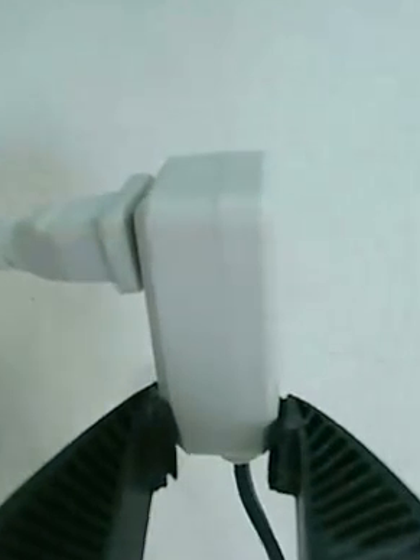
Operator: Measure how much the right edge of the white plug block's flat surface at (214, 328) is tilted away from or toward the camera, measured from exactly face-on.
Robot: toward by 6°
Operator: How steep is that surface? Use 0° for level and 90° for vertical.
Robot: 48°
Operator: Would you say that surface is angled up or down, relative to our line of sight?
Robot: down
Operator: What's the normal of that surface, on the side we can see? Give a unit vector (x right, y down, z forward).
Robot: x=-0.10, y=0.45, z=-0.89
